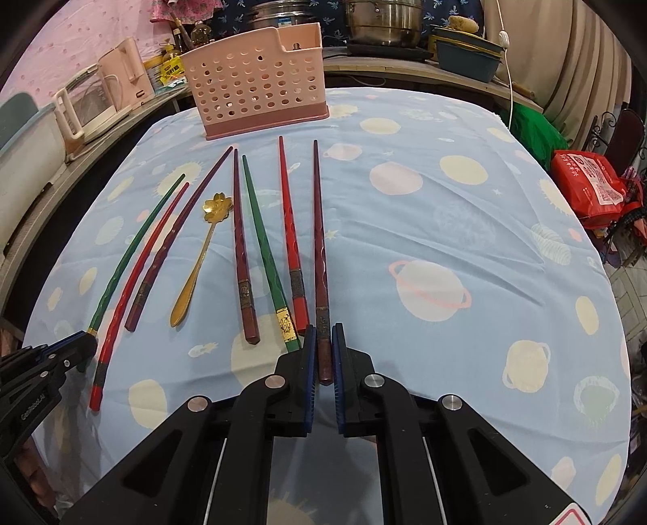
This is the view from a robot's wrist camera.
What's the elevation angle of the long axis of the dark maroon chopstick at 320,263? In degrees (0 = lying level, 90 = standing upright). 2 deg.
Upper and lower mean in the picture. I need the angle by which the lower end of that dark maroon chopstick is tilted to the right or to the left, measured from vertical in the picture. Right by 2 deg.
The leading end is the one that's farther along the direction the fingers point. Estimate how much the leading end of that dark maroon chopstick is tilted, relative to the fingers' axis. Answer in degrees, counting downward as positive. -39
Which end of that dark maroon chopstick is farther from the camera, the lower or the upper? Upper.
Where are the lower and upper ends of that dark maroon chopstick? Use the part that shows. 326,385 and 315,140
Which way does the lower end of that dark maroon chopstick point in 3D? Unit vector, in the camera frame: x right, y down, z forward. (0.04, 0.78, -0.62)
